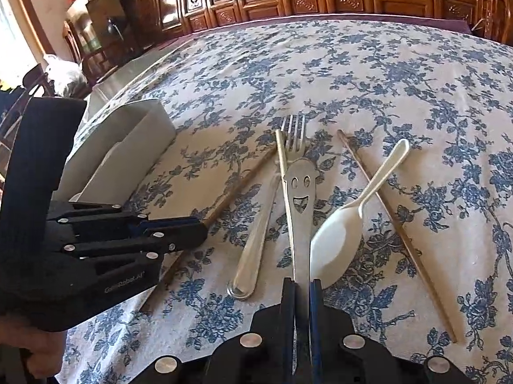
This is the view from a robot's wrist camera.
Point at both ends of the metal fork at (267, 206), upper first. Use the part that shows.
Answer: (300, 115) and (237, 299)
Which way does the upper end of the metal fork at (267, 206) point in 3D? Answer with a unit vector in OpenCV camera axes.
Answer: [0.30, -0.79, 0.54]
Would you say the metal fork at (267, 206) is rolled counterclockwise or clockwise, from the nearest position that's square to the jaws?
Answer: clockwise
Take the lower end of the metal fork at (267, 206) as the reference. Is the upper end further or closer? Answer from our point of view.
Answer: further
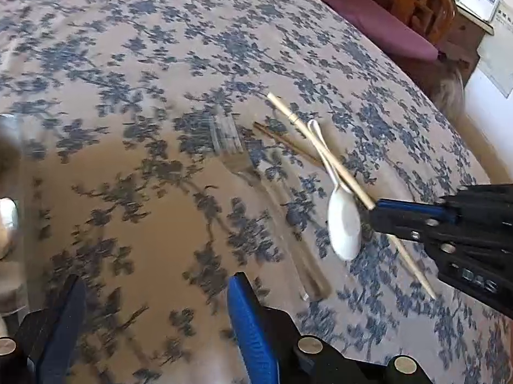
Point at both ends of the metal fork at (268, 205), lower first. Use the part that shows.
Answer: (321, 298) and (210, 115)
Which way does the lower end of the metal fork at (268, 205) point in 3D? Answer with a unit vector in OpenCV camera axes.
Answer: [0.48, 0.76, -0.43]
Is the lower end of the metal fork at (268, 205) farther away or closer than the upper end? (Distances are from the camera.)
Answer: closer
